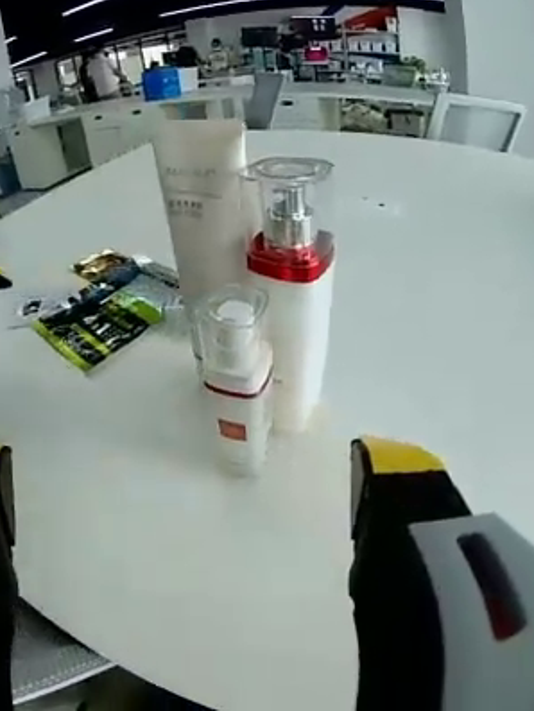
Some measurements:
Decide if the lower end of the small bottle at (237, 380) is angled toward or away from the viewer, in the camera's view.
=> Away from the viewer
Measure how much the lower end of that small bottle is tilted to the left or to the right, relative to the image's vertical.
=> To the right by 6 degrees
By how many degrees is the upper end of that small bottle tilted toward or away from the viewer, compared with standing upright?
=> Away from the viewer by 8 degrees
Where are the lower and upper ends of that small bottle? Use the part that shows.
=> (246, 474) and (226, 286)
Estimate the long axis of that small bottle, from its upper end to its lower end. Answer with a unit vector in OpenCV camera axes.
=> (0.05, 0.80, 0.60)
